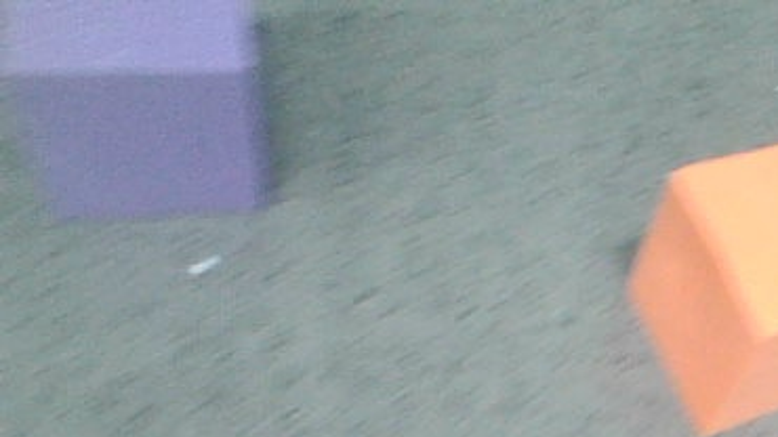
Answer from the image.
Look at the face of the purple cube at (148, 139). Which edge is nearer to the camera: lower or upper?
The upper edge.
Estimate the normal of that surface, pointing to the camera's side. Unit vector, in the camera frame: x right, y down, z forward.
[0.12, 0.78, -0.61]
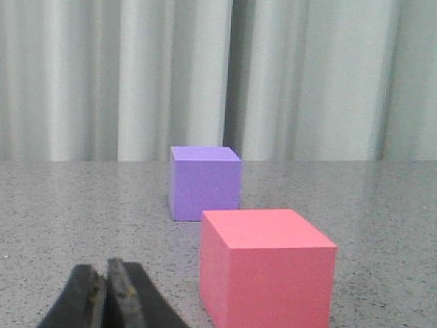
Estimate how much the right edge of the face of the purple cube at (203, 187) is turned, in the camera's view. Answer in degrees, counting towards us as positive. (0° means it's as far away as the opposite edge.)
-8
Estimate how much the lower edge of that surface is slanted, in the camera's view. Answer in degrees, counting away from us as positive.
18
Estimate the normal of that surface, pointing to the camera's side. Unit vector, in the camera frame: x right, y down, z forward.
[0.16, 0.27, -0.95]
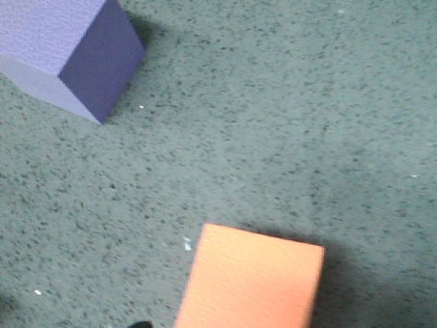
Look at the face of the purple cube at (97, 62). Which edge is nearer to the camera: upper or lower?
The upper edge.
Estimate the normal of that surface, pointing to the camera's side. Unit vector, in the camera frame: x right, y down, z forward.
[0.87, 0.39, -0.29]
